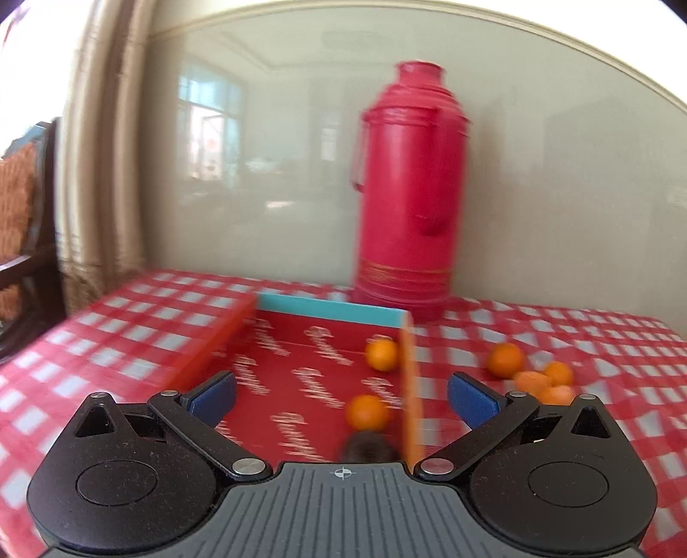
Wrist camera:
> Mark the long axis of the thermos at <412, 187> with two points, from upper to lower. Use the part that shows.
<422, 61> and <394, 316>
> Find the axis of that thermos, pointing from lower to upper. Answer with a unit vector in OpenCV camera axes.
(0.07, -0.93, -0.35)
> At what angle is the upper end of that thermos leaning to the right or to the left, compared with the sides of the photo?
to the right by 6 deg
